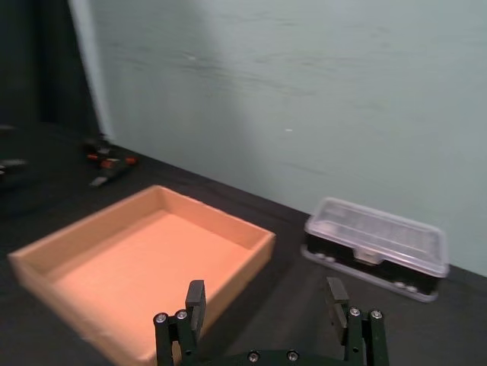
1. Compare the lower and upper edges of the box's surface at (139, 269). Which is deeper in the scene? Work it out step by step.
Normal (right, down, forward): (0.07, -0.89, -0.46)
Result: upper
